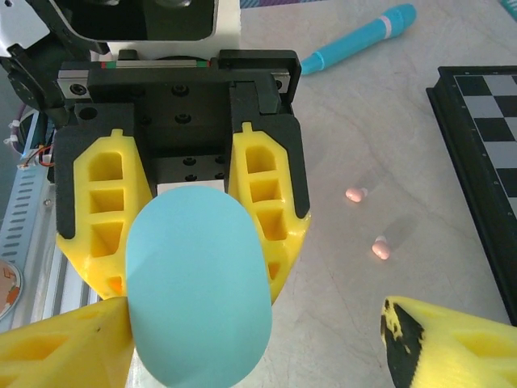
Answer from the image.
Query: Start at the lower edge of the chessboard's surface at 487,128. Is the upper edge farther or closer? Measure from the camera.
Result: Farther.
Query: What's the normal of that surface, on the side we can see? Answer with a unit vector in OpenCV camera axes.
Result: (-0.02, -0.49, -0.87)
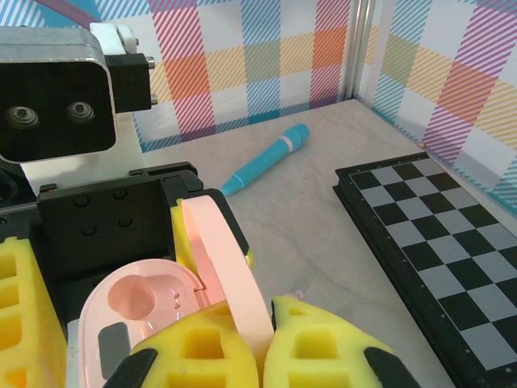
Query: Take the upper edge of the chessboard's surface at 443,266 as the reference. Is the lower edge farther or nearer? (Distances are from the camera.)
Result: Nearer.
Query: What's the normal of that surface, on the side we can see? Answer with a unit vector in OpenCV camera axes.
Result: (-0.05, -0.72, -0.70)
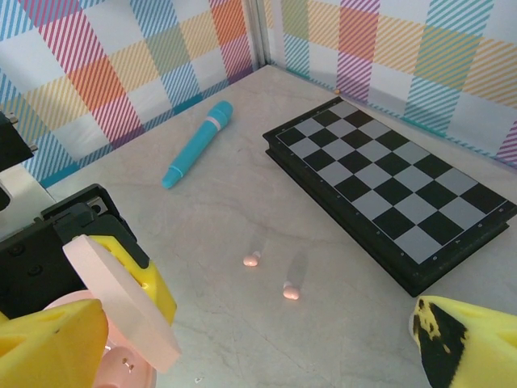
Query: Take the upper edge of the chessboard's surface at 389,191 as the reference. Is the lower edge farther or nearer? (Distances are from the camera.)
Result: Nearer.
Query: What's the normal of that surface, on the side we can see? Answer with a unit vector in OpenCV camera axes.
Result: (-0.16, -0.65, -0.75)
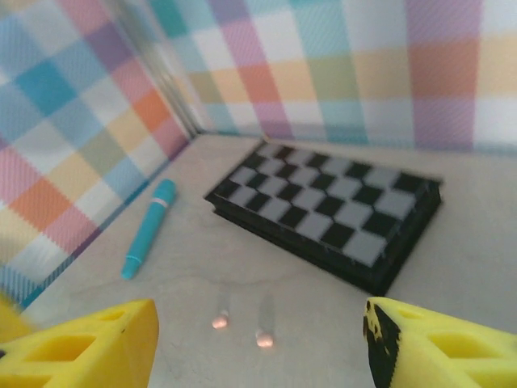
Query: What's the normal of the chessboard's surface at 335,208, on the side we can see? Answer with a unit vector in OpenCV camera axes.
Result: (-0.37, -0.69, -0.63)
